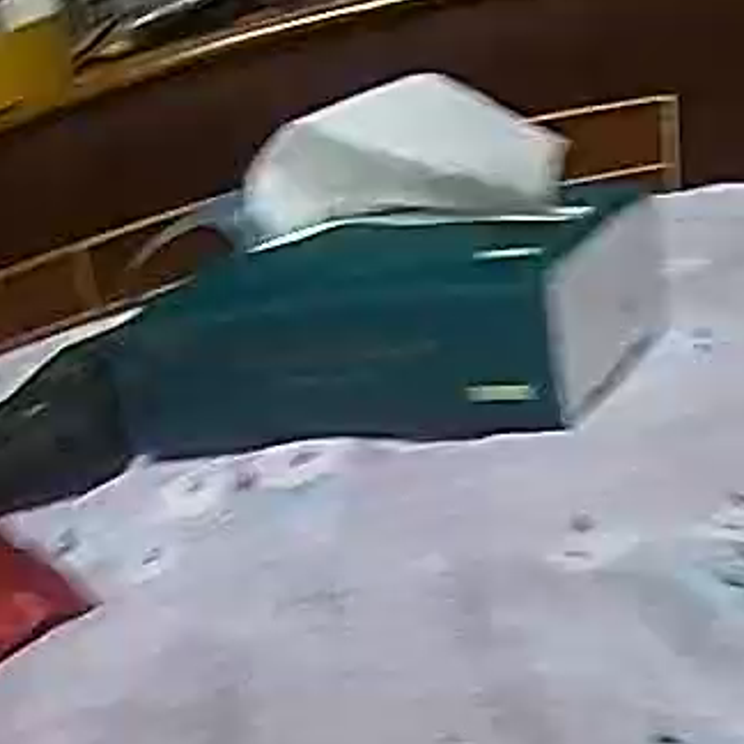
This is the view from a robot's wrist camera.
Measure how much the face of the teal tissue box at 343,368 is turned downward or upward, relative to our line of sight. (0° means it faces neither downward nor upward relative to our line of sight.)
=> down by 23°
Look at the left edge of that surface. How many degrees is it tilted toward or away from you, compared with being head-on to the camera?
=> away by 30°
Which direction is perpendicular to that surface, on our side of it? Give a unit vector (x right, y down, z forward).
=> (-0.46, 0.34, -0.82)
